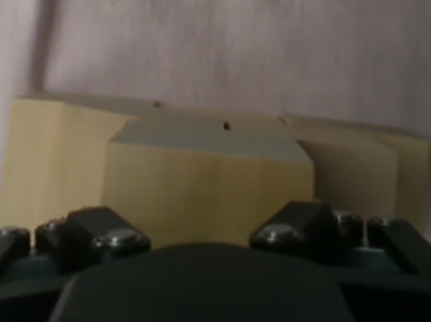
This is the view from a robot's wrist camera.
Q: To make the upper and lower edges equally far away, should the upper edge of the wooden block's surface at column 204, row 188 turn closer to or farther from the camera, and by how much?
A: 0°
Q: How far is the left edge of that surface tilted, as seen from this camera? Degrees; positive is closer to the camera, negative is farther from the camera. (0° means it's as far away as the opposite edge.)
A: -1
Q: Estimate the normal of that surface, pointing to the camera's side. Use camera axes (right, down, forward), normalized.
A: (0.00, -0.03, -1.00)
